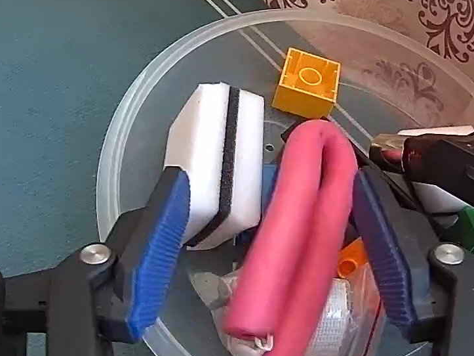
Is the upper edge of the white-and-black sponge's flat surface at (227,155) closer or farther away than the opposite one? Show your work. Normal (right, down, forward): (0.32, -0.40, -0.86)
Result: farther away
